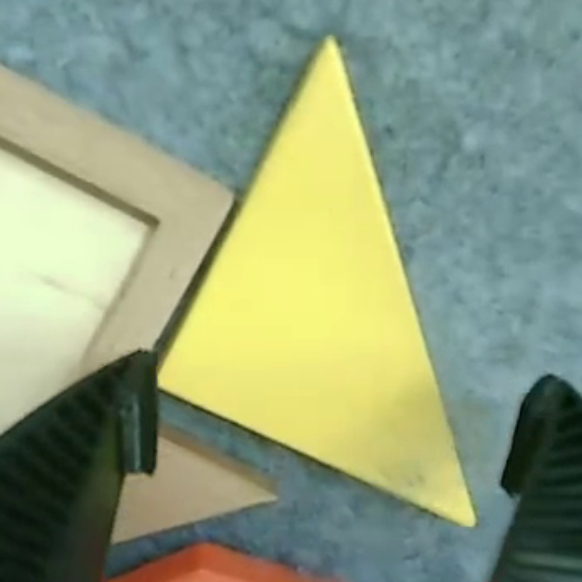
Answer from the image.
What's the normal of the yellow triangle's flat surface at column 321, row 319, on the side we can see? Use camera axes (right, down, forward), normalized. (0.15, 0.29, -0.94)
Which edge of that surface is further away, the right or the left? Right.
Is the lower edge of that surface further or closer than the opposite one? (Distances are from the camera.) Further.
